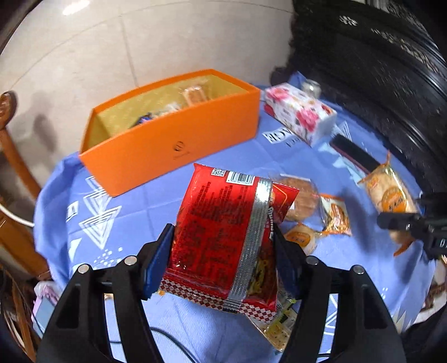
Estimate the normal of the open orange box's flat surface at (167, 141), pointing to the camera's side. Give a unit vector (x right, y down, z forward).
(0.50, 0.69, -0.53)
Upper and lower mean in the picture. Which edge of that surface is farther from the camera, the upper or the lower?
the lower edge
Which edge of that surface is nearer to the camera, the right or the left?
the left edge
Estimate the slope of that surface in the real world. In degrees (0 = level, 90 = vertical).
89 degrees
